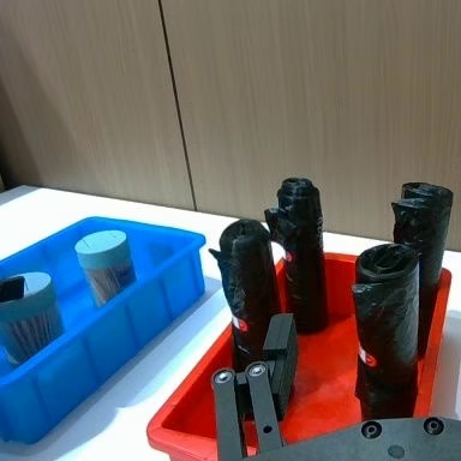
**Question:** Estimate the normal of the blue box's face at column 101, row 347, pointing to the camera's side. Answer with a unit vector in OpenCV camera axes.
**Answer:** (0.83, 0.23, -0.50)

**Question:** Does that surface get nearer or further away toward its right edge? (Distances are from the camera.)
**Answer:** further away

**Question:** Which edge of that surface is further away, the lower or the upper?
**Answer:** lower

